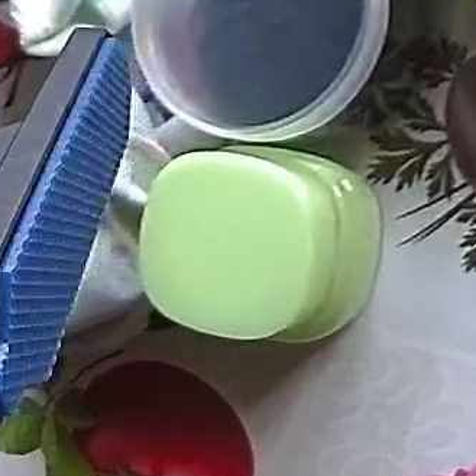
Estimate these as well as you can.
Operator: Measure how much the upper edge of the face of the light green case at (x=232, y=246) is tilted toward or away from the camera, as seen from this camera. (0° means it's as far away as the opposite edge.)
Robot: toward by 1°
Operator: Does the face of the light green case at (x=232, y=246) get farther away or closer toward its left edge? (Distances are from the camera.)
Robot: farther away
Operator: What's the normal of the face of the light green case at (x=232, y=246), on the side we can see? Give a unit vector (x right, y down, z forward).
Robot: x=-0.42, y=0.01, z=-0.91
